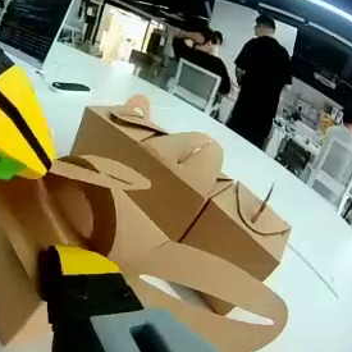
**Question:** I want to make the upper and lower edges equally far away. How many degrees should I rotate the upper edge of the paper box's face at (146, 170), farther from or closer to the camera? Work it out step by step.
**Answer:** Normal (right, down, forward): x=-0.49, y=0.13, z=-0.86
Result: Turn it 8 deg farther from the camera

